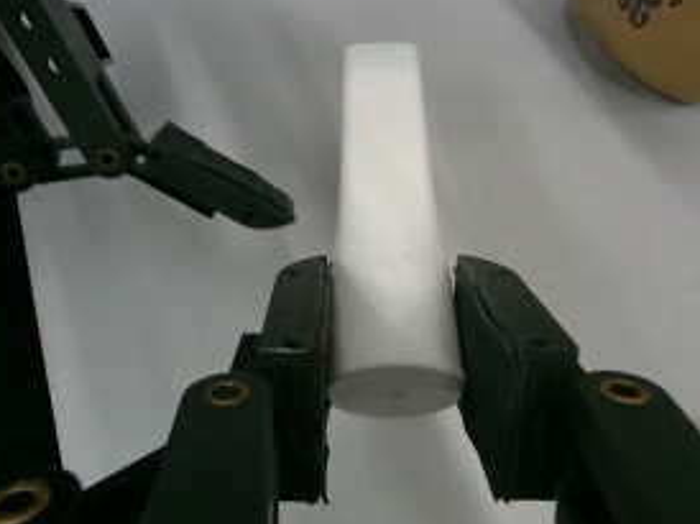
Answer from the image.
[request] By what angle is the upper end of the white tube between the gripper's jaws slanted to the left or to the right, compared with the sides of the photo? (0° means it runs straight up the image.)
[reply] 3 degrees to the left.
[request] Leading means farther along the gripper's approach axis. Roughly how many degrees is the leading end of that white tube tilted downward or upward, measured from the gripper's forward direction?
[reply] 40 degrees upward.
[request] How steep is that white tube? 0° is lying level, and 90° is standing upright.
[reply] 9 degrees.
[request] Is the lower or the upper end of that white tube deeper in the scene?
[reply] The upper end.
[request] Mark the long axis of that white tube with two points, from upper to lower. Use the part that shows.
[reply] x=379, y=42 and x=398, y=417
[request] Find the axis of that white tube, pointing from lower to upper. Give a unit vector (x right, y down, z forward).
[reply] x=0.00, y=-0.84, z=0.54
